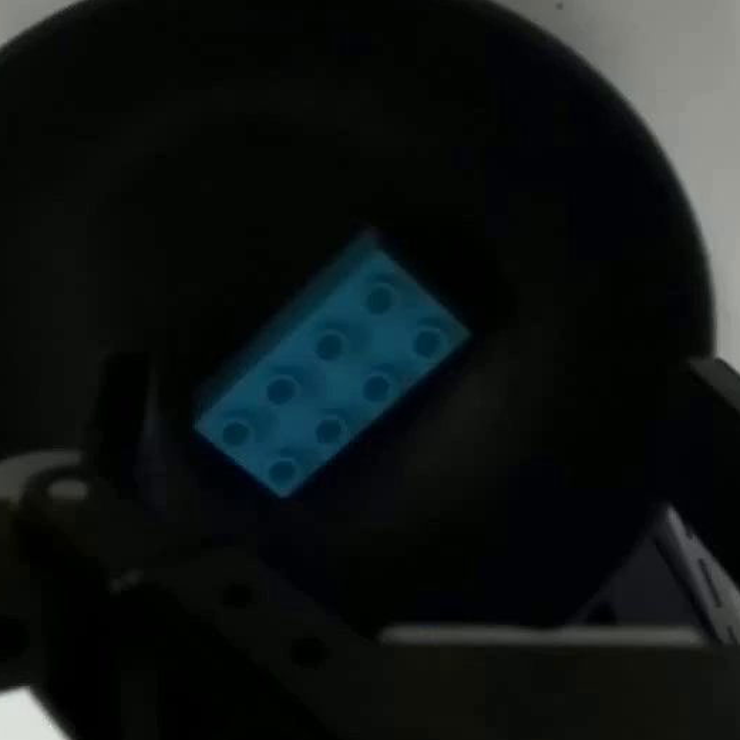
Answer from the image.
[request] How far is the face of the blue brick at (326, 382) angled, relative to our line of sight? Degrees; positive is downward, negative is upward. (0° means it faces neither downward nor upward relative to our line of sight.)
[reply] 23
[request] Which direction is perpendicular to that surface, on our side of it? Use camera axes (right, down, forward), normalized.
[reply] (0.04, 0.37, -0.93)
